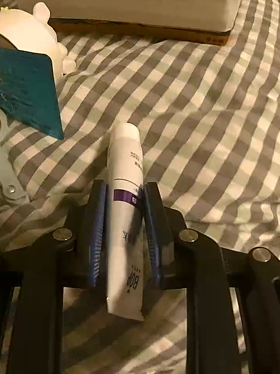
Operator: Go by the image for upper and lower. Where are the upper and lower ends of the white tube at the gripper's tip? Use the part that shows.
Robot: x=125, y=122 and x=123, y=320
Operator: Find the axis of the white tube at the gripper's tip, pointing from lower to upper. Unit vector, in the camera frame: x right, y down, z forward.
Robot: x=-0.03, y=-0.86, z=0.51
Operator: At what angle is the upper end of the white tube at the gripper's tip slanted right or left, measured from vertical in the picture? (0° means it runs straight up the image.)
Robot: 1° right
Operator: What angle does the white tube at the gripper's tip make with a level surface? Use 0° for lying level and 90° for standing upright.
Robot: 18°
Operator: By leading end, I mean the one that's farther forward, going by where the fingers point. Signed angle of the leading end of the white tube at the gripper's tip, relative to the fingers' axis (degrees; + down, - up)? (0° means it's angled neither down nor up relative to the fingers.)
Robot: -30
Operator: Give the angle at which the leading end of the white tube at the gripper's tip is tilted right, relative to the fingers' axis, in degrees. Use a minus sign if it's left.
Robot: 1
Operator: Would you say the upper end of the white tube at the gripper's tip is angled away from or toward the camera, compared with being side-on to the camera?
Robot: away
